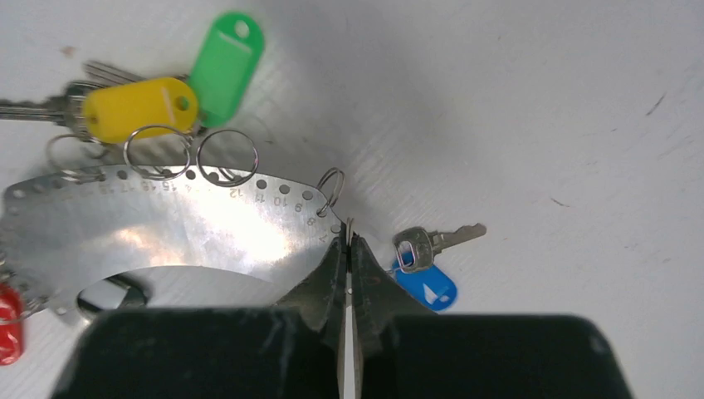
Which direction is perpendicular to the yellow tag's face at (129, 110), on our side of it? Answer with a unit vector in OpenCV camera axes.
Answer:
x=0.07, y=0.30, z=-0.95
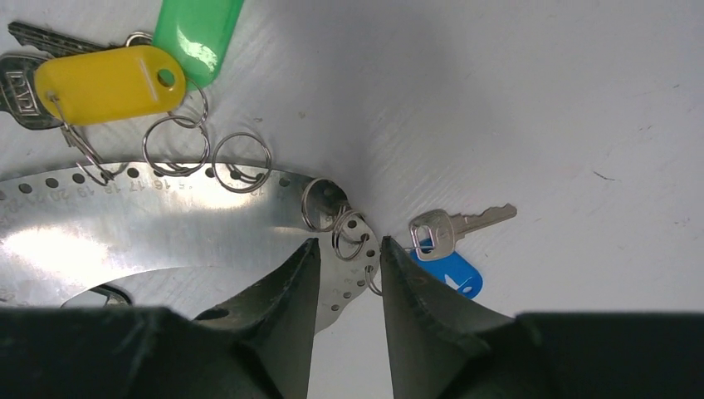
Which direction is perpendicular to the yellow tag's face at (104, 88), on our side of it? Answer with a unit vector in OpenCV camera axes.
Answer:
x=0.09, y=0.41, z=-0.91
